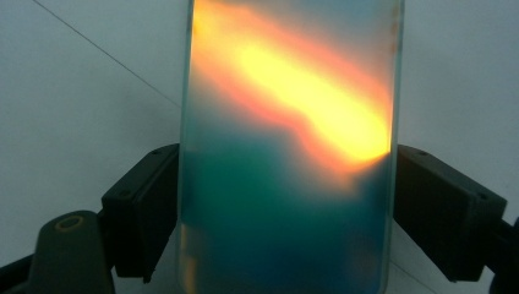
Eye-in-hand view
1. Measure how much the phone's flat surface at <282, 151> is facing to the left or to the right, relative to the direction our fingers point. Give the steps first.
Normal (right, down, forward): x=-0.04, y=-0.02, z=-1.00
Fingers: x=-0.01, y=-0.31, z=0.95
Result: 3° to the left
